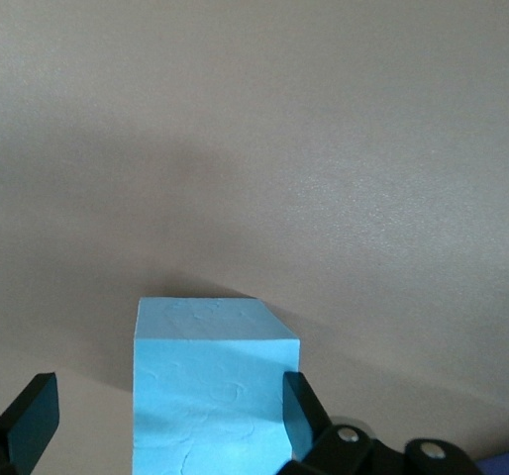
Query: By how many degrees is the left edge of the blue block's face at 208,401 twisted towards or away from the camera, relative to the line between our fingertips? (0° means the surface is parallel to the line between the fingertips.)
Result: 1 degree towards
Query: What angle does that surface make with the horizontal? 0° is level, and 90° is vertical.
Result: 7 degrees
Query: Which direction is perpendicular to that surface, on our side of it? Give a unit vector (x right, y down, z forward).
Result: [0.18, 0.06, -0.98]
